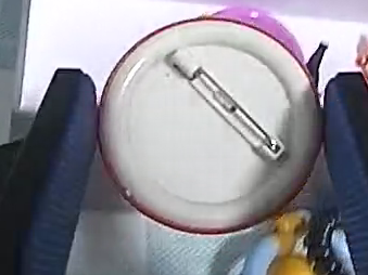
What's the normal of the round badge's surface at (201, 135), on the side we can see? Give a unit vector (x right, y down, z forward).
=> x=0.00, y=-0.13, z=-0.99
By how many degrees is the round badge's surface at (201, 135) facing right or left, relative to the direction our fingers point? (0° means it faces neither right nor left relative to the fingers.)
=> 1 degree right
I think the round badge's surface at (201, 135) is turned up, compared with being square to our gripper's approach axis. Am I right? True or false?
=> true
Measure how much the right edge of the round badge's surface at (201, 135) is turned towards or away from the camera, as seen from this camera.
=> 1 degree away from the camera
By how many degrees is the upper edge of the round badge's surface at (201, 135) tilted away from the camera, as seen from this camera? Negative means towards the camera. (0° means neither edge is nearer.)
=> 8
